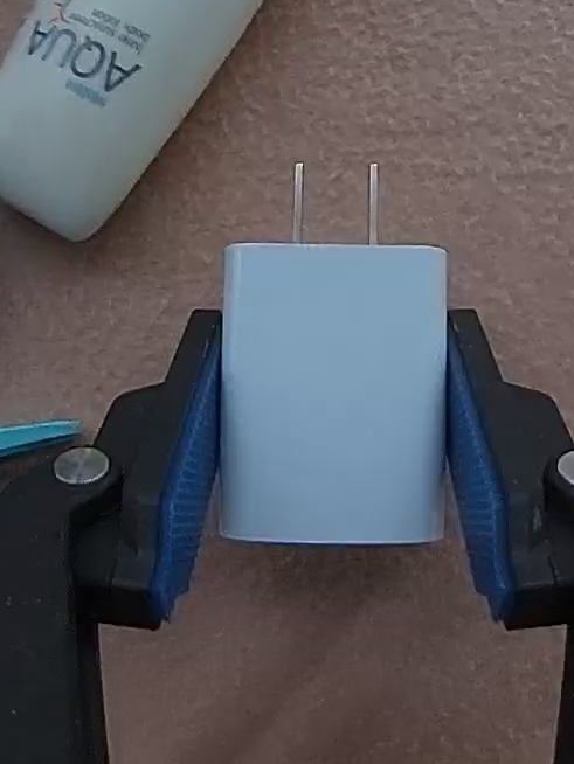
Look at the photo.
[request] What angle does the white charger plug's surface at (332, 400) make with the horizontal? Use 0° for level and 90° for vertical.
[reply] 4 degrees
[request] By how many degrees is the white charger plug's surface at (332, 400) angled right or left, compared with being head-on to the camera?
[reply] 0 degrees
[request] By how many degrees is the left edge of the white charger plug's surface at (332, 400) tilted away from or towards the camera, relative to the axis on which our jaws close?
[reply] 0 degrees
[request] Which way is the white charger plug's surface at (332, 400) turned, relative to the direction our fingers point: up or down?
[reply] up
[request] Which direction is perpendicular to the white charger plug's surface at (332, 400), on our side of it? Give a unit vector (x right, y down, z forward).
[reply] x=-0.06, y=-0.01, z=-1.00
